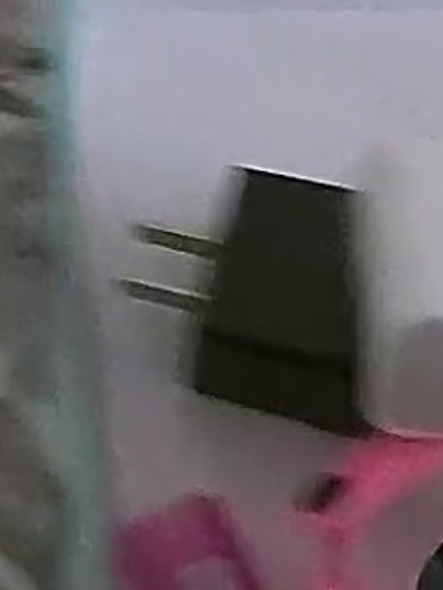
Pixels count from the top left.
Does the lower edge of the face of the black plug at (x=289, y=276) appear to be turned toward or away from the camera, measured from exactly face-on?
toward
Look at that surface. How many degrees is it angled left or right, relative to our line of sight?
7° right
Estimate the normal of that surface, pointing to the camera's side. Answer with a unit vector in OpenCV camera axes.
(0.05, -0.47, -0.88)
